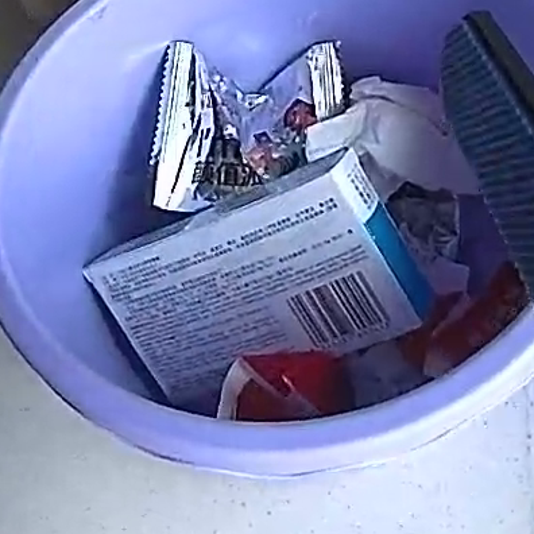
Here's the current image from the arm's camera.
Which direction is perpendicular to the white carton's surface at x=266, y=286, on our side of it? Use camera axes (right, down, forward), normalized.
[-0.31, 0.44, -0.84]
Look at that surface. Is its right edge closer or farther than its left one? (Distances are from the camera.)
closer
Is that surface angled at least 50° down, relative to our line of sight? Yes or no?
no
